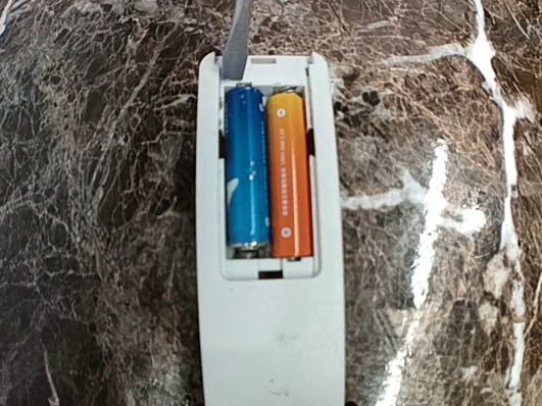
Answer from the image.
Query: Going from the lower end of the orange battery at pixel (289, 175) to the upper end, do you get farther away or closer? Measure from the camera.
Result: Farther away
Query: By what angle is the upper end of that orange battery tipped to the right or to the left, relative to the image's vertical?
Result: Left by 2 degrees
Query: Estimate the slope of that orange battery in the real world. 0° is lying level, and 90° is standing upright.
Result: 0 degrees
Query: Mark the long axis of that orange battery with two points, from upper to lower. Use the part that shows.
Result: (285, 92) and (291, 257)
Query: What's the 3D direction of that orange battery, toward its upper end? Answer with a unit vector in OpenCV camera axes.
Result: [-0.02, -0.99, 0.17]
